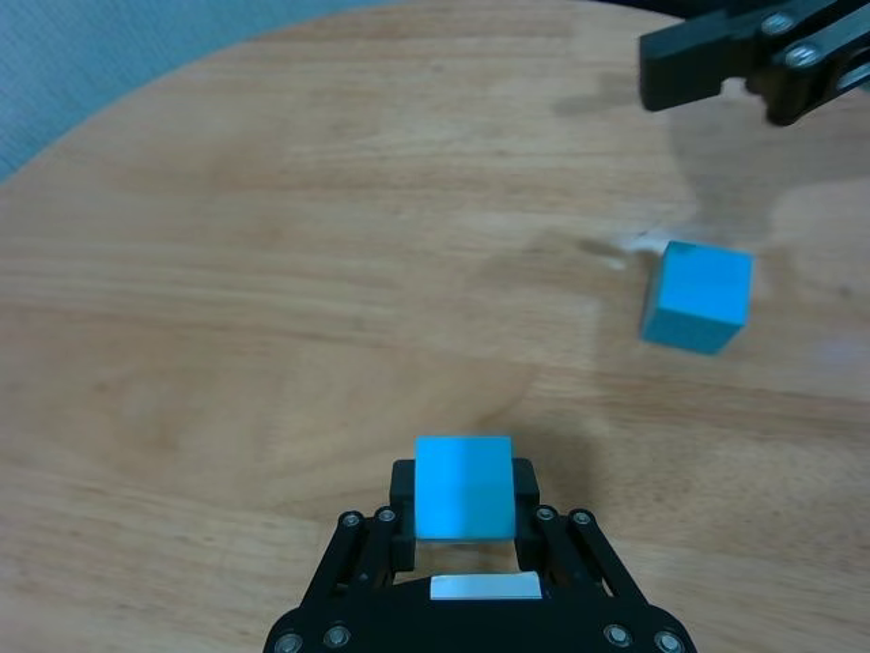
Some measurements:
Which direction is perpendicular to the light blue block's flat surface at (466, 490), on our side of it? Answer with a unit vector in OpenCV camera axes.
x=-0.02, y=-0.43, z=-0.90

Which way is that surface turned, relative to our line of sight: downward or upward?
up

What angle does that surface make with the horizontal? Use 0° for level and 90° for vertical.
7°

